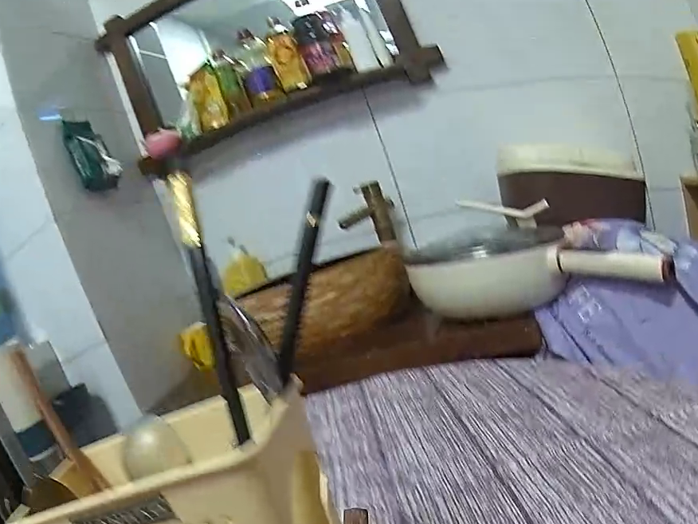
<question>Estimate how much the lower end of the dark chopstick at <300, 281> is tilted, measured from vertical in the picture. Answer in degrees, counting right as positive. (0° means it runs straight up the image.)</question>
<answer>-11</answer>
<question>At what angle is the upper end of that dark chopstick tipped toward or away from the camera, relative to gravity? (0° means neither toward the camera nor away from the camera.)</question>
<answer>20° away from the camera.</answer>
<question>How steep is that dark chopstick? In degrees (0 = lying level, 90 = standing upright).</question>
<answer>55°.</answer>
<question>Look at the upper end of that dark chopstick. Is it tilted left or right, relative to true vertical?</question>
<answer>Right.</answer>
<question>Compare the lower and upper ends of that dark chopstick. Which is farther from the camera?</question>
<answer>The upper end.</answer>
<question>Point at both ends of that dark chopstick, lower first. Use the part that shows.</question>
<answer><282, 385> and <322, 178></answer>
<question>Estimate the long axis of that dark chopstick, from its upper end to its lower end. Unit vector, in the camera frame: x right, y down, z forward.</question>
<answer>(-0.17, 0.95, -0.28)</answer>
